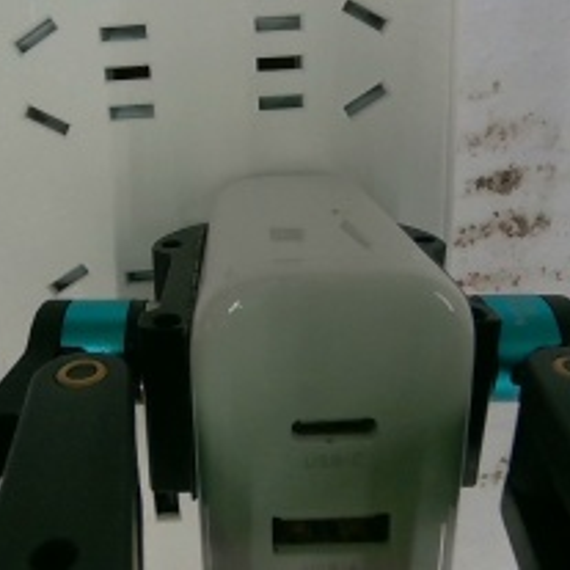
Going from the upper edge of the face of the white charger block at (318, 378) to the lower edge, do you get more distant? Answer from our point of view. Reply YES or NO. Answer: YES
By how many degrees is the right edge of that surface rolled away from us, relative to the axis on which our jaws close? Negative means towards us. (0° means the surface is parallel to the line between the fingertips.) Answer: 1
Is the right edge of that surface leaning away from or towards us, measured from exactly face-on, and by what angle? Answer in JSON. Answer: {"direction": "away", "degrees": 10}
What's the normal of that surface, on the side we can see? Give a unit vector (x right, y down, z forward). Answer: [0.11, 0.31, -0.94]
